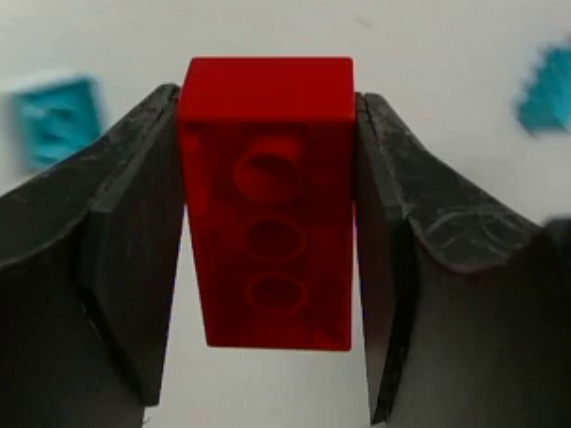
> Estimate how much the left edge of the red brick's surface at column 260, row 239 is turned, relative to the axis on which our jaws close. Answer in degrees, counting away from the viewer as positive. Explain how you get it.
Normal (right, down, forward): [-0.04, 0.67, -0.74]
Line between the fingertips: [1.00, 0.01, -0.03]
Result: 1
